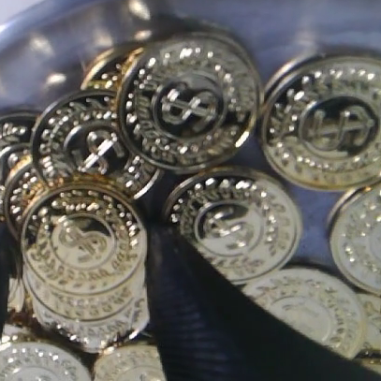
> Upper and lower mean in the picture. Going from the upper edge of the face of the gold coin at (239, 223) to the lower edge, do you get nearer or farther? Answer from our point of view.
farther
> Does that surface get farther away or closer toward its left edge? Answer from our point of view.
closer
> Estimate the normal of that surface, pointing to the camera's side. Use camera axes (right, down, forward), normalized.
x=0.14, y=0.43, z=-0.89
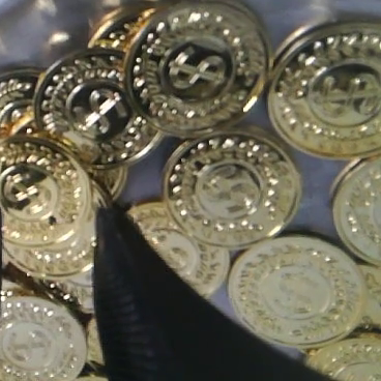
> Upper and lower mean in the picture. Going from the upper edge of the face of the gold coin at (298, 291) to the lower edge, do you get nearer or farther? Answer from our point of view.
farther
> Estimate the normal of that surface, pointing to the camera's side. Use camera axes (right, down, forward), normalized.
x=0.04, y=0.40, z=-0.91
